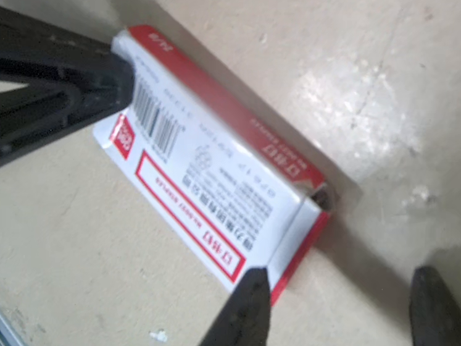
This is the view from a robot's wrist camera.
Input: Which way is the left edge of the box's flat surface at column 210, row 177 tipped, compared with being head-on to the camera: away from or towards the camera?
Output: away from the camera
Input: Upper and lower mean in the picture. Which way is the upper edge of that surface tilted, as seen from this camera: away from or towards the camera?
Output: towards the camera
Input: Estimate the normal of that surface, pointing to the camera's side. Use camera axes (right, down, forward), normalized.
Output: (-0.67, 0.29, -0.69)
